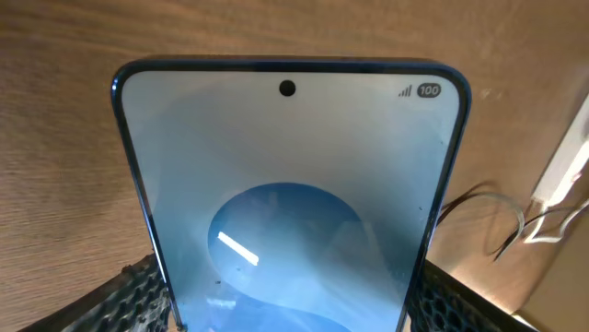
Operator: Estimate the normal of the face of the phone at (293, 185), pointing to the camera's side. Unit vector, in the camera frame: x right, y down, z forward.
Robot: (-0.03, 0.47, -0.88)
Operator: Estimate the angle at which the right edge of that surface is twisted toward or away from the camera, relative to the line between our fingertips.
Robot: 2° toward
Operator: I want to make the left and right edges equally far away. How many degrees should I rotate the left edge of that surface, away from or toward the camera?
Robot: Turn it 2° toward the camera
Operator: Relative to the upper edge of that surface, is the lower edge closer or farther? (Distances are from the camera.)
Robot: Farther
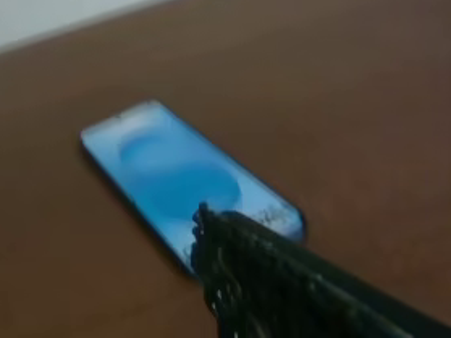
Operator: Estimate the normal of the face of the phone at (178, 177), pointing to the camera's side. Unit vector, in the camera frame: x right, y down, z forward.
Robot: (-0.08, -0.73, -0.68)
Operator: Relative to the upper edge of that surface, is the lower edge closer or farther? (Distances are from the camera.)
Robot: Closer
